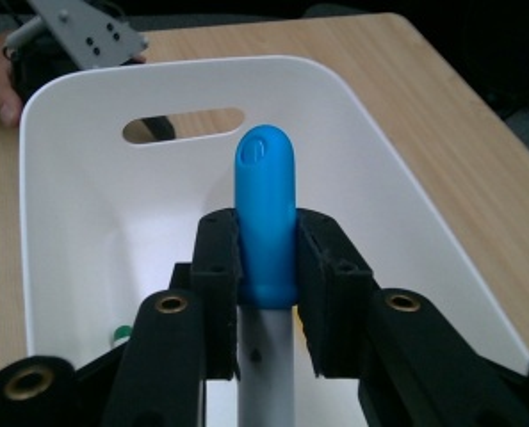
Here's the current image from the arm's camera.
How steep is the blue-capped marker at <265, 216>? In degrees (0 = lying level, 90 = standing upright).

18 deg.

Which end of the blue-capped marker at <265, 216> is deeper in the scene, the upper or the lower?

The upper end.

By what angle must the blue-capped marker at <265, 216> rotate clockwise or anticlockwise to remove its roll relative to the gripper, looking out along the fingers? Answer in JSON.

{"turn": "none", "degrees": 0}

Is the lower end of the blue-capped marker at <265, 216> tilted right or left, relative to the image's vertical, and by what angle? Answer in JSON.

{"direction": "right", "degrees": 1}

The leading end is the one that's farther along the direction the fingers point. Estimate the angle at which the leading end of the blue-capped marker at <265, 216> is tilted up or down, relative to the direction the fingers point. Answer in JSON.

{"direction": "up", "degrees": 59}

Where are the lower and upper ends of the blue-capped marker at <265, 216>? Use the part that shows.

<267, 308> and <263, 125>

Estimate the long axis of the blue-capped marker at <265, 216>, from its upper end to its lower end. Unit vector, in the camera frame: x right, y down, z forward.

(0.02, 0.97, -0.23)

